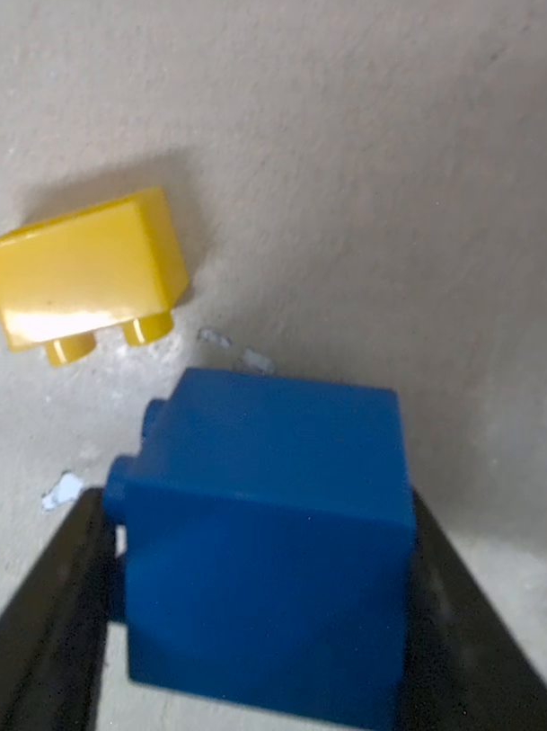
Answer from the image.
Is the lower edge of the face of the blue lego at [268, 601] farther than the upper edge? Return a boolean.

true

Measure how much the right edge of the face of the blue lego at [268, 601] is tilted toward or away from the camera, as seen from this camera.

toward the camera by 7°

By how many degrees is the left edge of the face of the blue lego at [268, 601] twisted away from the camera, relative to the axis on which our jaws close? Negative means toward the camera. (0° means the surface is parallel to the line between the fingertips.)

8

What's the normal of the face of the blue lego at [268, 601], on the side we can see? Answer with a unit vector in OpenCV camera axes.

(-0.08, 0.37, -0.92)

